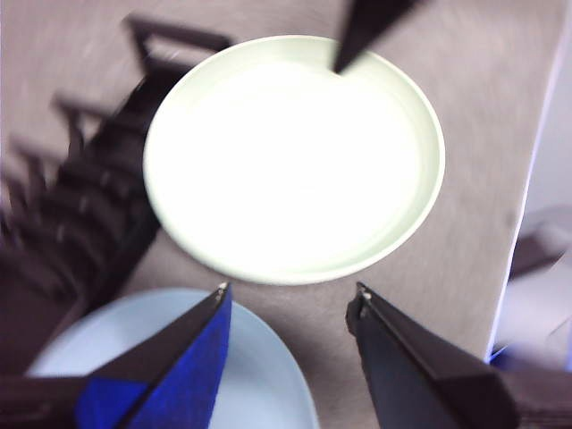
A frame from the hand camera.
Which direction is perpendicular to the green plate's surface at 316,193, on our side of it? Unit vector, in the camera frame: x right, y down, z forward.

x=-0.07, y=-0.28, z=-0.96

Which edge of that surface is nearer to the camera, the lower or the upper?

the lower edge

